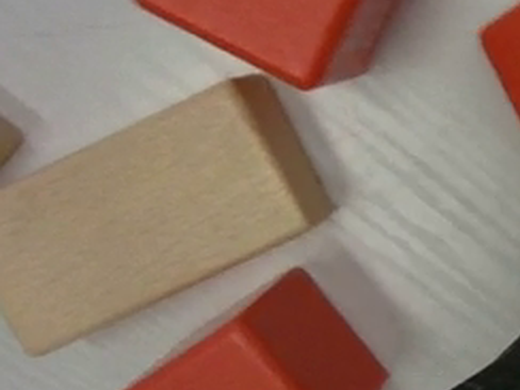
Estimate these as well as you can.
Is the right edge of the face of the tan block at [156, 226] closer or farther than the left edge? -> Closer
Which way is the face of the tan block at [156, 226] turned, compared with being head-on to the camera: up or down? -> Down
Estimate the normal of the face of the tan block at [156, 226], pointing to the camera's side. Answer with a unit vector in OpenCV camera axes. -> [-0.38, 0.22, -0.90]
